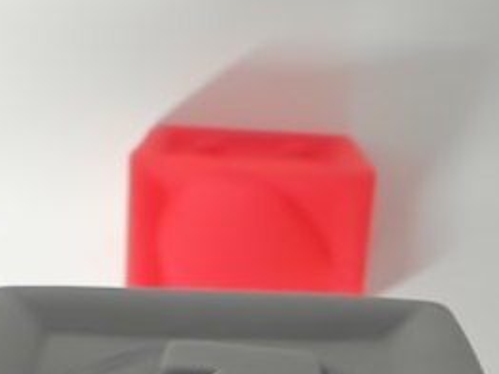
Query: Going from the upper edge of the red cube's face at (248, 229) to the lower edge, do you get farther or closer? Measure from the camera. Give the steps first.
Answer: Normal (right, down, forward): [-0.01, 0.20, -0.98]
Result: farther
